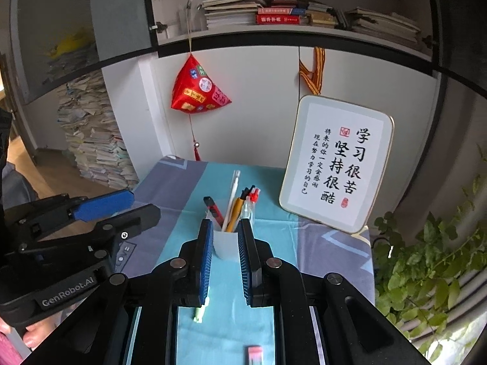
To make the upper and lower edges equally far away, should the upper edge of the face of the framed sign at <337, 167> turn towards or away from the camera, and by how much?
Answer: Turn it 8° away from the camera
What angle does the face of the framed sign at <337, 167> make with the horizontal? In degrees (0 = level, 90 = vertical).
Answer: 65°
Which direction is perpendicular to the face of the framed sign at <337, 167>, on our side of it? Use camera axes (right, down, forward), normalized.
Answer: x=-0.49, y=0.20, z=-0.85
